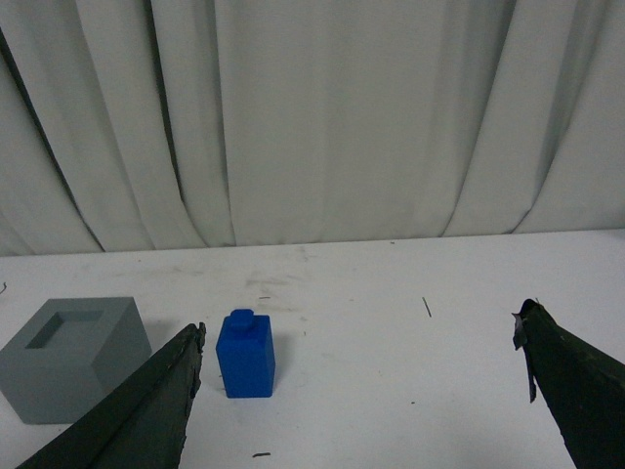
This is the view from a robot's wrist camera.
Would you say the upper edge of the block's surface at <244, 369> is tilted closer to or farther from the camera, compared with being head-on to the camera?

Closer

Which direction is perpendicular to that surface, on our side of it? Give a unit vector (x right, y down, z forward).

(0.02, 0.51, -0.86)

